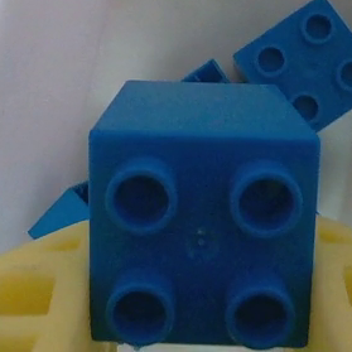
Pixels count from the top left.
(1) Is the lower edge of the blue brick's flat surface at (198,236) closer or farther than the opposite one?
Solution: farther
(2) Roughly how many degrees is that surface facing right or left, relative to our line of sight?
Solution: 0 degrees
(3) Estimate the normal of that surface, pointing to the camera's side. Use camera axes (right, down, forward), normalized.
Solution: [-0.04, 0.34, -0.94]
